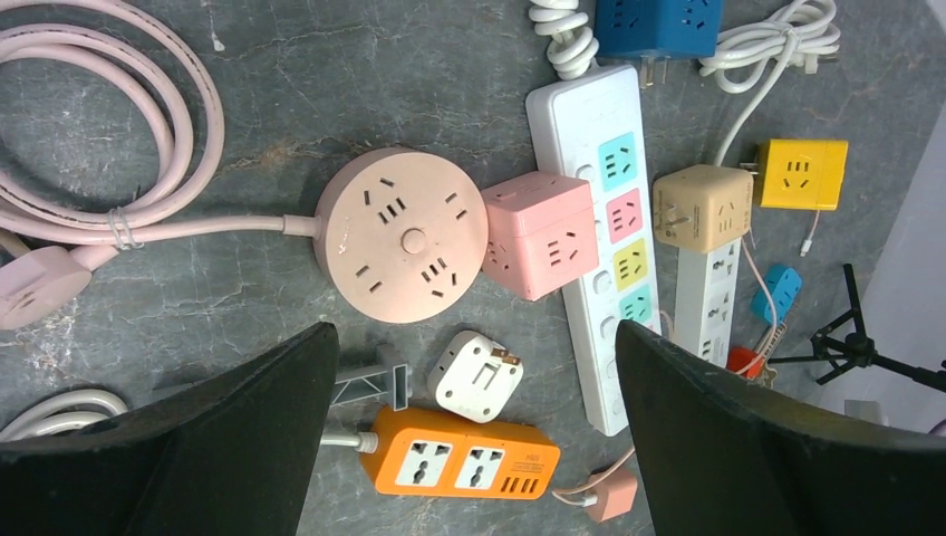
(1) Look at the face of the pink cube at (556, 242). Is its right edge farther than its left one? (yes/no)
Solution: yes
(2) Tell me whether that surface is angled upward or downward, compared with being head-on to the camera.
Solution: downward
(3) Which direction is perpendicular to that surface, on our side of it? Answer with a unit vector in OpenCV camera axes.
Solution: [0.50, 0.27, -0.82]
